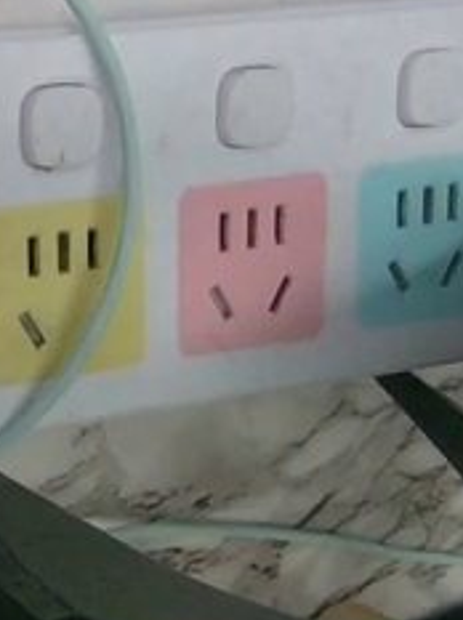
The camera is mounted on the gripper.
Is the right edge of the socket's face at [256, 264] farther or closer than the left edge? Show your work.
Normal (right, down, forward): [0.61, 0.22, -0.76]
Result: farther
